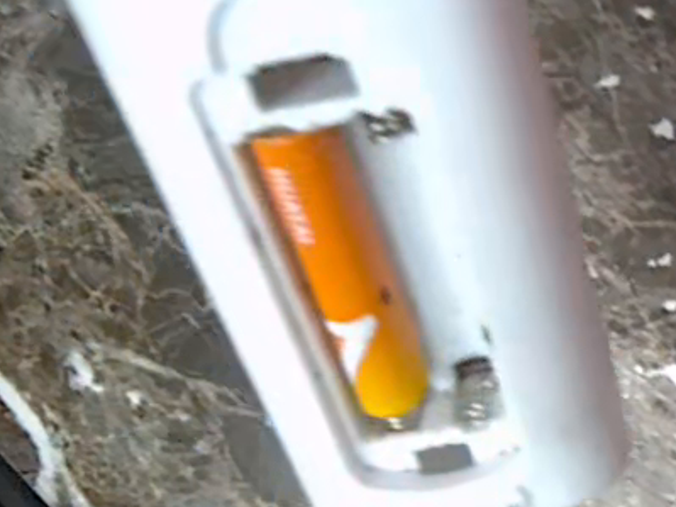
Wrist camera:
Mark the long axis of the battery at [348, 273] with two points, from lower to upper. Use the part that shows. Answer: [406, 418] and [288, 123]
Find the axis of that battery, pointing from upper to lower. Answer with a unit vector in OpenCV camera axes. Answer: [0.33, 0.80, 0.50]
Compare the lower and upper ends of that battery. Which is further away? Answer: The lower end
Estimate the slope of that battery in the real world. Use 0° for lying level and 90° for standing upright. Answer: 38 degrees
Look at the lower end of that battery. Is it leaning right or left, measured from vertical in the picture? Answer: Right
